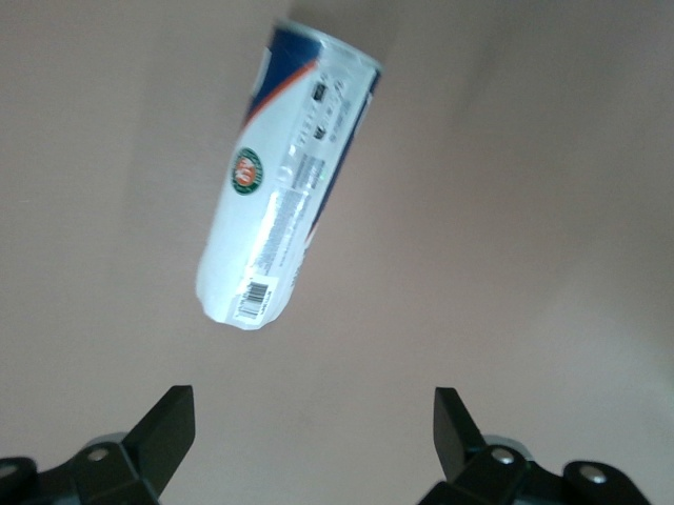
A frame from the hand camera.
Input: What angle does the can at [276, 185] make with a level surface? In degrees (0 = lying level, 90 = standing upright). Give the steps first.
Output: Ends: upper [333, 36]; lower [225, 324]
Axis, lower to upper (right, down, forward): [0.39, -0.84, -0.37]
Up: [0.05, 0.39, -0.92]
Result: 2 deg
